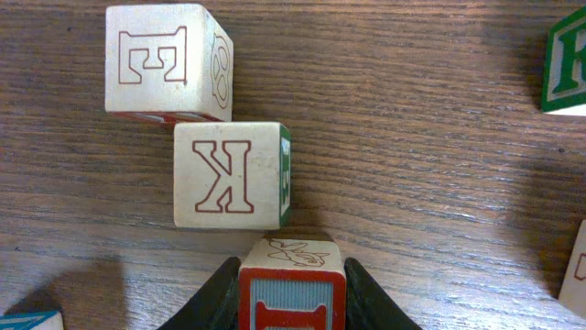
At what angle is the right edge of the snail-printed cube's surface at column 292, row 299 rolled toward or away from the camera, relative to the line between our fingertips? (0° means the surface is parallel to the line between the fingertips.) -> Toward by 3°.
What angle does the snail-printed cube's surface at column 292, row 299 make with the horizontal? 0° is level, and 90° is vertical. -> 4°.
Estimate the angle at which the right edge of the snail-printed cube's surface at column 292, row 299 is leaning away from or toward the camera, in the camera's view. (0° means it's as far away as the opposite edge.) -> Toward by 3°.
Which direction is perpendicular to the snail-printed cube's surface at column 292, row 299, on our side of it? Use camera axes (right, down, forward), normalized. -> [-0.05, -0.04, -1.00]
